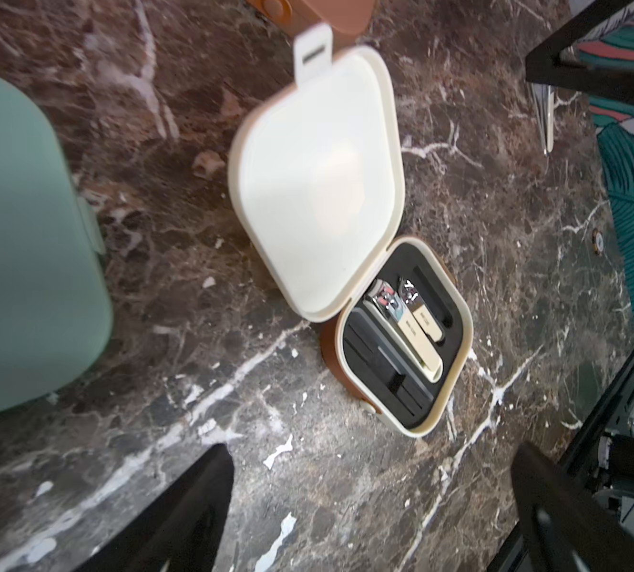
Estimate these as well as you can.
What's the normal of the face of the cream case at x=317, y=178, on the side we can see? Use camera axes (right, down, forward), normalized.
[0.75, 0.31, -0.59]

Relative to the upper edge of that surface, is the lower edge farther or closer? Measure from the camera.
farther

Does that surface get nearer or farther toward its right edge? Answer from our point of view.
farther

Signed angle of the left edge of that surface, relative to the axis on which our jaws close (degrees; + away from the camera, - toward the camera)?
-56

